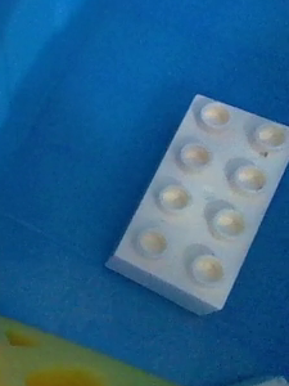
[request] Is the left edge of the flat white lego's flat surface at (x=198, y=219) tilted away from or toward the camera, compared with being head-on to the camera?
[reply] Toward.
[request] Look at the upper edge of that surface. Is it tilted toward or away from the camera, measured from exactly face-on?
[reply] Away.
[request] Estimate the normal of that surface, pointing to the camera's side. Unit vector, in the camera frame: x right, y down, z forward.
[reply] (0.19, -0.30, -0.93)
